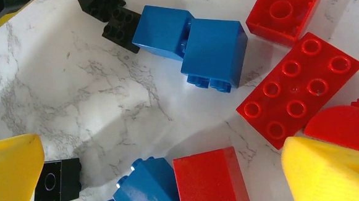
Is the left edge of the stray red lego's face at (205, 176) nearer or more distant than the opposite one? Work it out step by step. Normal (right, down, forward): [-0.39, -0.11, -0.91]
Result: More distant.
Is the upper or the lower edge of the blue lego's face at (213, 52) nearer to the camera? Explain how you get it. Normal (right, down, forward): [-0.39, -0.11, -0.91]
Result: The lower edge.
